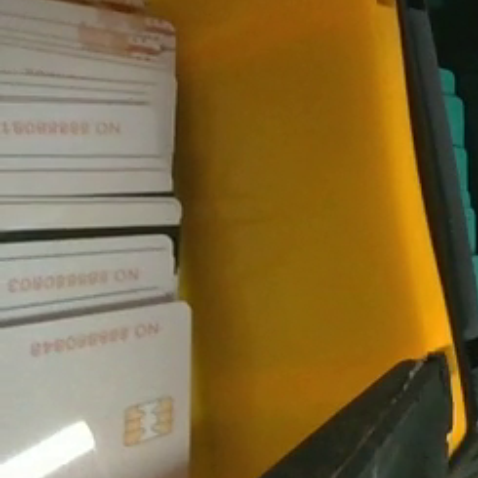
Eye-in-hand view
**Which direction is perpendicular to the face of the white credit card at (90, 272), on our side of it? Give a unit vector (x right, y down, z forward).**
[0.62, -0.10, -0.78]

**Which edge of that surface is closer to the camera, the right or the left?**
left

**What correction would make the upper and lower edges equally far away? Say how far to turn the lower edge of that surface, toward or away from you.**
turn it 5° away from me

